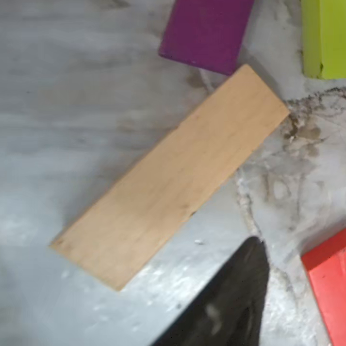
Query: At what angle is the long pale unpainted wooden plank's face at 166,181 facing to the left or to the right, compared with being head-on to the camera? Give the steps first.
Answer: Normal (right, down, forward): x=-0.06, y=0.26, z=-0.96
Result: To the left by 4 degrees.
